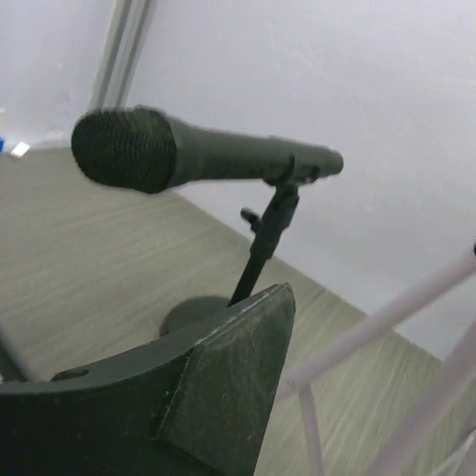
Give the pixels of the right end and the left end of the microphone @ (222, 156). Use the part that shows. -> (342, 165) and (71, 145)
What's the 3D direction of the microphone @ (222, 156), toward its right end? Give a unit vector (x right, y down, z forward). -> [0.66, -0.12, 0.74]
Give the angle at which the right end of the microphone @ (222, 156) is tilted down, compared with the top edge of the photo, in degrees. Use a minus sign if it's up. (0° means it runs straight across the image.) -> 4
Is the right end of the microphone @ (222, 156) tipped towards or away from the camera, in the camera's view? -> away from the camera
